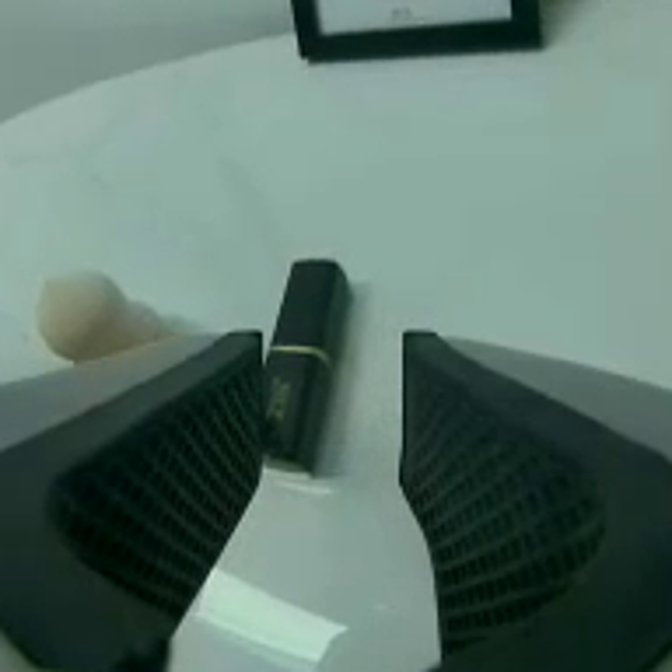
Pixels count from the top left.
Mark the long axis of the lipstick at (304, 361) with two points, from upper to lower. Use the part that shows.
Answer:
(321, 259) and (284, 468)
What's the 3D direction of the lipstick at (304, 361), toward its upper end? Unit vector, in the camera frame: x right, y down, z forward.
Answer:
x=0.13, y=-0.90, z=0.41
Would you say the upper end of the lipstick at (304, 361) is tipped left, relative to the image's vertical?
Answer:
No.
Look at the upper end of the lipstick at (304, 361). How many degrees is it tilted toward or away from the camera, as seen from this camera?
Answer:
Away by 22°.
